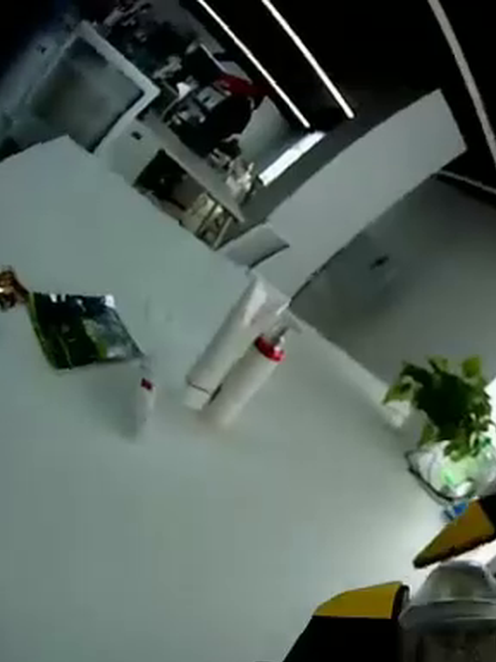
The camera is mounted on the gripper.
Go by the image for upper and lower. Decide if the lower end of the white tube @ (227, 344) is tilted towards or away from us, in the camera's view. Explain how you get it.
Ends: lower (187, 405); upper (272, 287)
Axis, upper to lower (right, down, forward): (-0.60, 0.75, 0.27)
Result: away from us

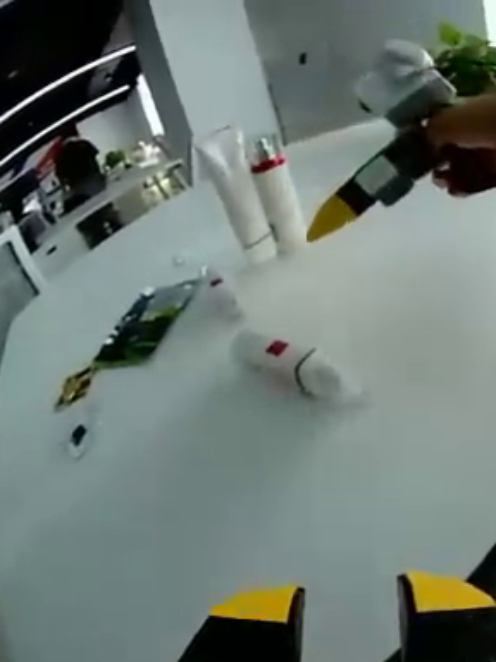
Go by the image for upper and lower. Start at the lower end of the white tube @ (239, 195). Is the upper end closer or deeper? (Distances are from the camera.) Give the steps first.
Ends: upper (215, 131); lower (264, 260)
Axis, lower to upper (right, down, forward): (-0.39, -0.76, -0.53)
Result: closer

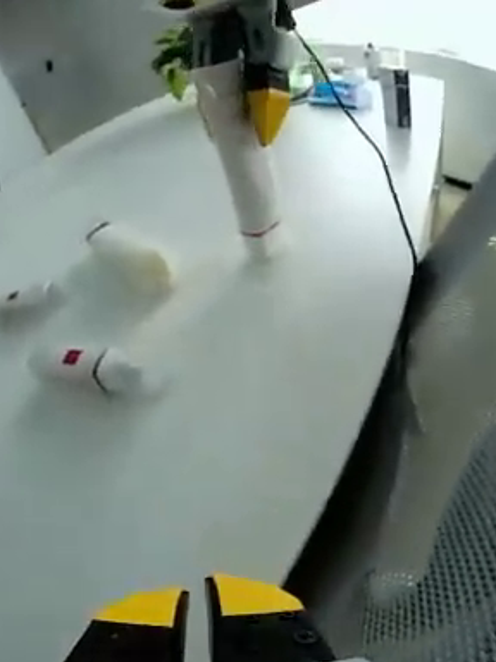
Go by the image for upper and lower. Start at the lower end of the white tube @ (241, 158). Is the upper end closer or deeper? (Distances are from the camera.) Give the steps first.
Ends: upper (205, 66); lower (271, 256)
Axis, lower to upper (right, down, forward): (-0.24, -0.70, -0.67)
Result: closer

